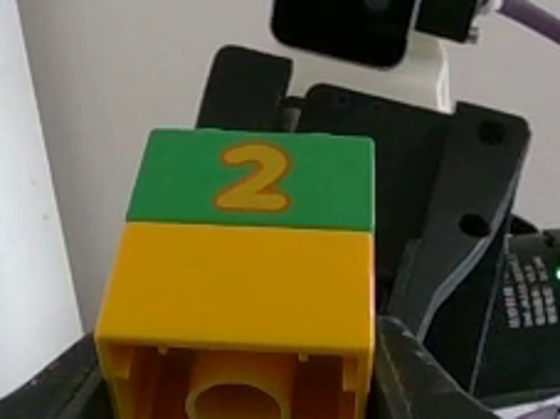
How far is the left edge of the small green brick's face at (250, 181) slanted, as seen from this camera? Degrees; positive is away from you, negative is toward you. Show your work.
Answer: Normal (right, down, forward): x=0.01, y=-0.76, z=-0.65
Result: 1
